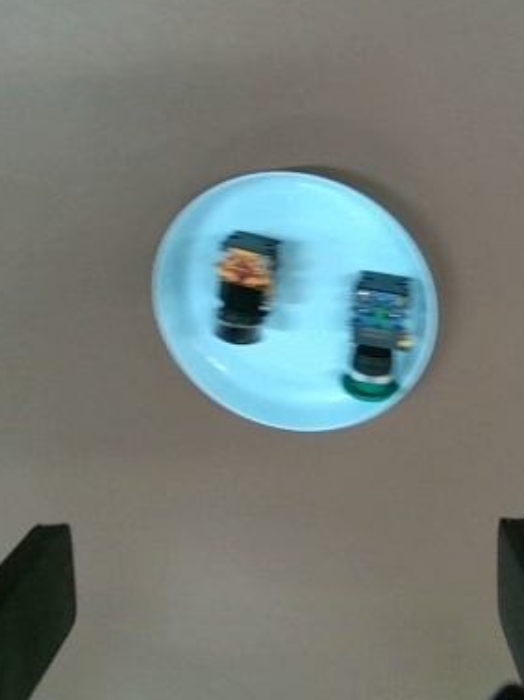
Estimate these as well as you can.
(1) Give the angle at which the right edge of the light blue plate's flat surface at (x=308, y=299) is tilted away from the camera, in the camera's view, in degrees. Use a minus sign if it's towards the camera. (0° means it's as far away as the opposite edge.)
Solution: -12
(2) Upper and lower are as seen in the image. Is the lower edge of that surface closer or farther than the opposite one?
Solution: farther
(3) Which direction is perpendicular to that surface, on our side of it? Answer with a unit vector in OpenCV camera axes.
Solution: x=-0.25, y=0.46, z=-0.85
